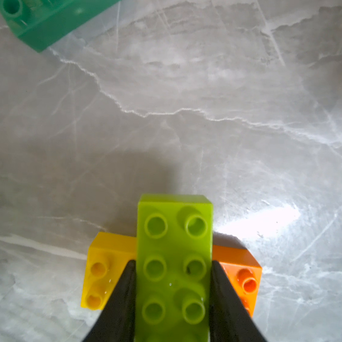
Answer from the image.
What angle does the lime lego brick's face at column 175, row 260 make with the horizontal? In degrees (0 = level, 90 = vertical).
8 degrees.
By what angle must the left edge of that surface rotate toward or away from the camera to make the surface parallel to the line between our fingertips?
Turn it 3 degrees away from the camera.
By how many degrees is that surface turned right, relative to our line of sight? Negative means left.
4
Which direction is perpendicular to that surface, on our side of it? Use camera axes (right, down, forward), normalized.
[0.05, 0.01, -1.00]
